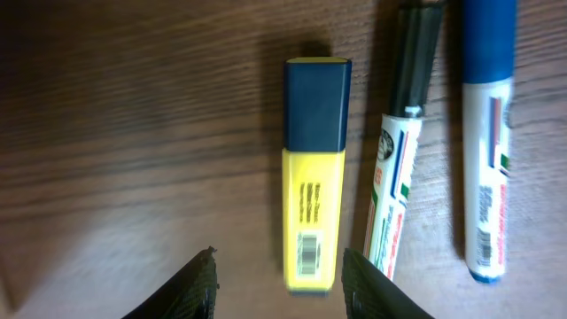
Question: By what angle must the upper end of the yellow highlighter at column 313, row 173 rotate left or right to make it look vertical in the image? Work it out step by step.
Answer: Ends: upper column 317, row 57; lower column 308, row 293
Result: turn it left by 2°

